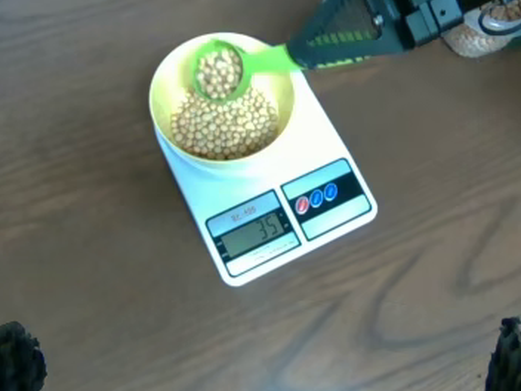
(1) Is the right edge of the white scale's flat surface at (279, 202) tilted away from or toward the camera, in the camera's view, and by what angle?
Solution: away by 7°
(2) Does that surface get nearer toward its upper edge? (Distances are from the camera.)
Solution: no
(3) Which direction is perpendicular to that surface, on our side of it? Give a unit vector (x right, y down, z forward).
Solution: [0.08, -0.25, -0.96]
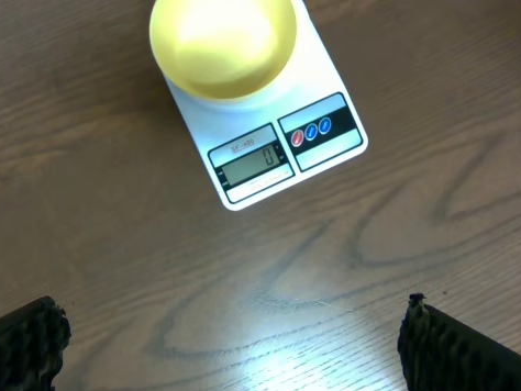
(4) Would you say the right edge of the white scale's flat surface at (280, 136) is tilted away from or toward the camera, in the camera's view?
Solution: away
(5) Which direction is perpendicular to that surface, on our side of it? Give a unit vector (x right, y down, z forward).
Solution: [0.09, 0.00, -1.00]
